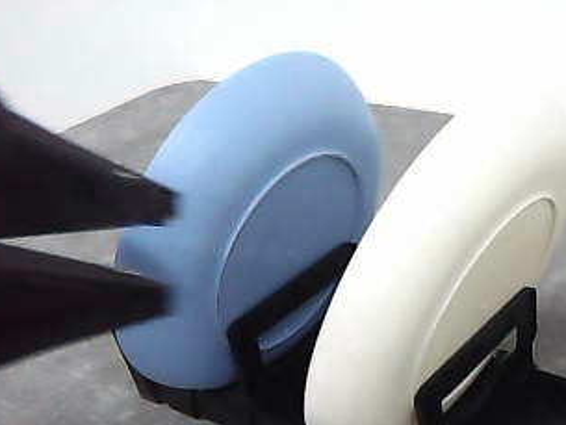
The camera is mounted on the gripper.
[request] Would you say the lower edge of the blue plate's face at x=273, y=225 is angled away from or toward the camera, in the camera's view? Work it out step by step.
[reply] Normal (right, down, forward): (0.72, 0.47, -0.51)
Result: away
